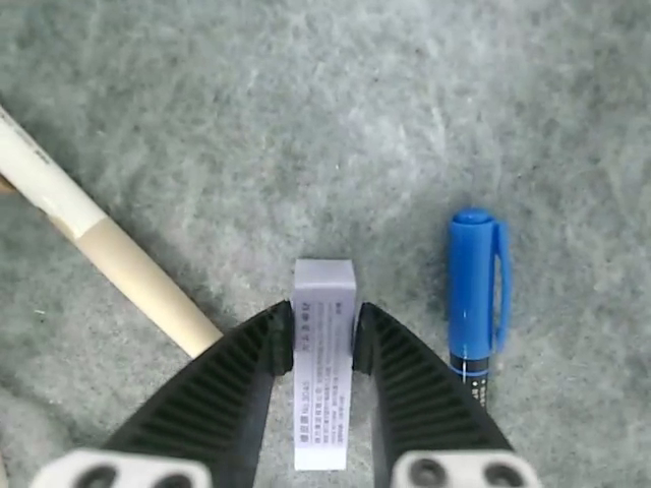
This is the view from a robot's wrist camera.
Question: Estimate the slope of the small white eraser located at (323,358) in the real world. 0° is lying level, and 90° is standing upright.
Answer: 5 deg

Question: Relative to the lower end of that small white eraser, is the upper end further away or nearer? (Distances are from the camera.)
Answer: nearer

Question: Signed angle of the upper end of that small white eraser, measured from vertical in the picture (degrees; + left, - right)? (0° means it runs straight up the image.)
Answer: -2

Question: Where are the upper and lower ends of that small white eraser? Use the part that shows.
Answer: (325,259) and (319,470)

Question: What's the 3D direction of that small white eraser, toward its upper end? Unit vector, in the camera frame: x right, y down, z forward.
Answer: [0.03, -0.93, -0.37]

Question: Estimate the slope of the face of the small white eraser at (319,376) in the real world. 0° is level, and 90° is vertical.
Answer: 6 deg

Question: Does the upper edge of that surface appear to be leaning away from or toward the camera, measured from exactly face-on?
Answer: toward the camera

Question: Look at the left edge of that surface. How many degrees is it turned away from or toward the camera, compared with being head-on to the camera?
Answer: 2 deg toward the camera

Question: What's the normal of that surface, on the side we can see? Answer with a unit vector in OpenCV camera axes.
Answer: [0.04, 0.37, -0.93]

